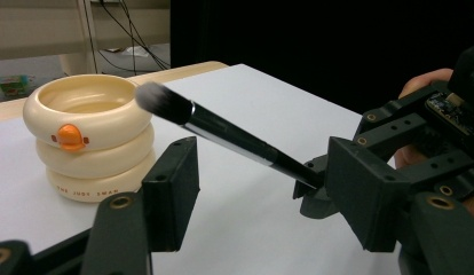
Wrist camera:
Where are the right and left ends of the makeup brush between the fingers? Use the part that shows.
<323, 183> and <137, 87>
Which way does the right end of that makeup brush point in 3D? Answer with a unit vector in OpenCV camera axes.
[0.68, 0.36, 0.64]
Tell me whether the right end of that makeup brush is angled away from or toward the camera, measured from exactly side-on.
Away.
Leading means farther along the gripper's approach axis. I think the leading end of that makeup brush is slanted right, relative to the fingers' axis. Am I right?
Yes.
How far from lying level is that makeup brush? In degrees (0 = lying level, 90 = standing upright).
34 degrees.
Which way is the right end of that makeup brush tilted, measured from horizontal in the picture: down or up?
Down.
